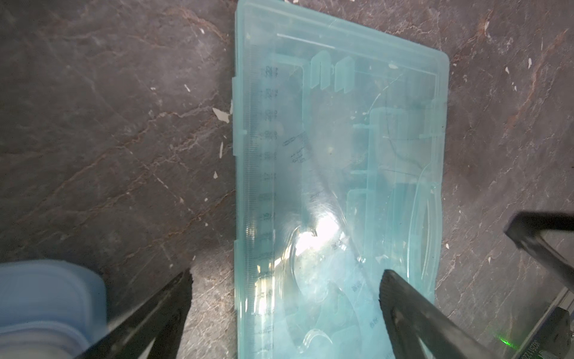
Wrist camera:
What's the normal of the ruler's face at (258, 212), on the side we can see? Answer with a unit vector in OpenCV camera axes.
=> x=0.37, y=0.11, z=-0.92
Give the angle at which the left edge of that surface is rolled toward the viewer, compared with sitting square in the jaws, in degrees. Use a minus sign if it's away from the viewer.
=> 21
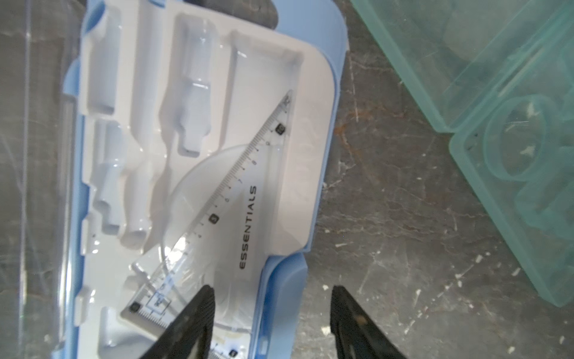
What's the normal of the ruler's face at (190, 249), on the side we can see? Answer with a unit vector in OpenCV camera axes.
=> x=0.11, y=0.17, z=-0.98
